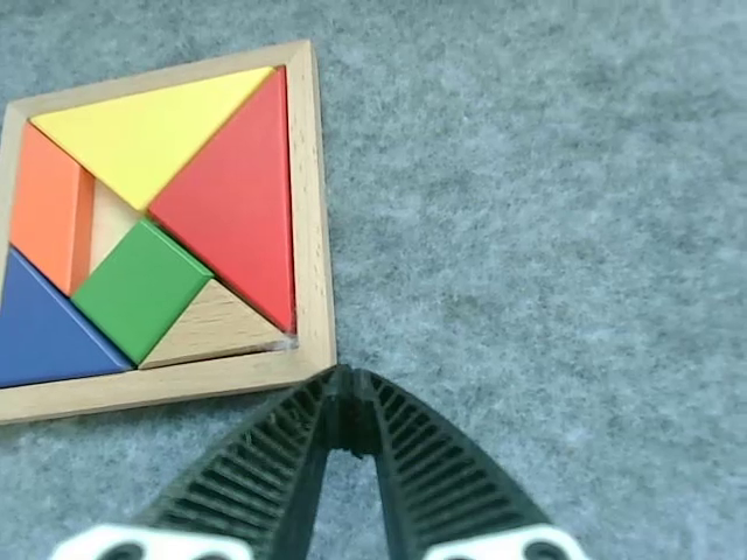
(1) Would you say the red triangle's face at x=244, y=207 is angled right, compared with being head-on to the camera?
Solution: Nope.
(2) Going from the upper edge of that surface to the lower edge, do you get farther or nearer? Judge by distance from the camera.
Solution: Nearer.
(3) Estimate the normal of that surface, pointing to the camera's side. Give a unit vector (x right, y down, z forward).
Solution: (-0.18, -0.30, -0.94)
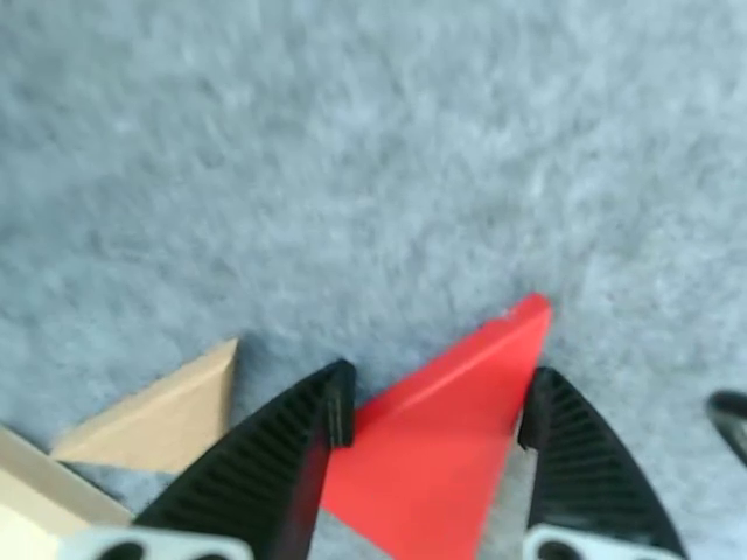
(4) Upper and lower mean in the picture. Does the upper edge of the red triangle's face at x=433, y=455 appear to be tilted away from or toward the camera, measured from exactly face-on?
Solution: Toward.
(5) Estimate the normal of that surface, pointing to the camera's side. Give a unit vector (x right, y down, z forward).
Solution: (0.05, 0.47, -0.88)
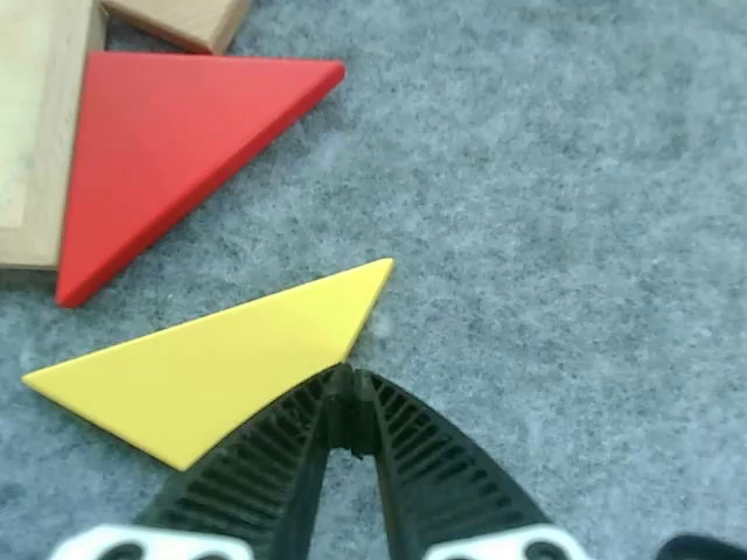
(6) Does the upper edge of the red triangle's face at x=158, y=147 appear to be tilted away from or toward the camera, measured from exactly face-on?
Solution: Away.
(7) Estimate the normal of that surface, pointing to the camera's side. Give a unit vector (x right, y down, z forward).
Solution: (-0.04, -0.13, -0.99)
